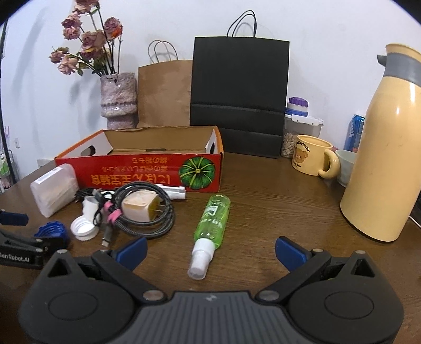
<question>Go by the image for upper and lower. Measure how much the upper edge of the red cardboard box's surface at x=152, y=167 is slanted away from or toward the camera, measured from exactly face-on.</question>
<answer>toward by 26 deg</answer>
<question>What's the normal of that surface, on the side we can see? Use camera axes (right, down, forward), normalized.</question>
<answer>x=0.02, y=0.45, z=-0.89</answer>
